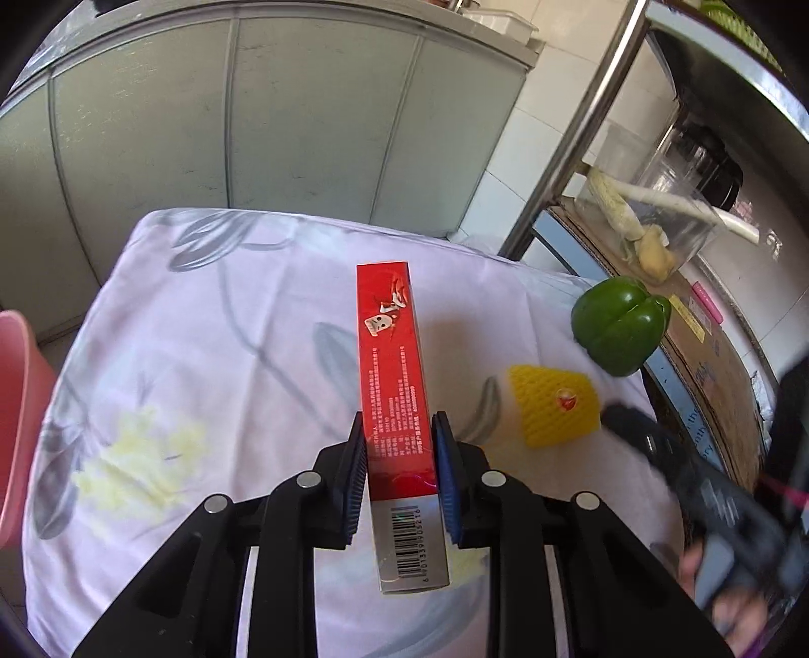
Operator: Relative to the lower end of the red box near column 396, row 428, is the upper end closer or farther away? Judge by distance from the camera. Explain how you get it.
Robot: Ends: upper column 382, row 261; lower column 414, row 592
Axis, lower to upper (right, down, forward): x=-0.10, y=-0.86, z=0.50
Result: Farther away.
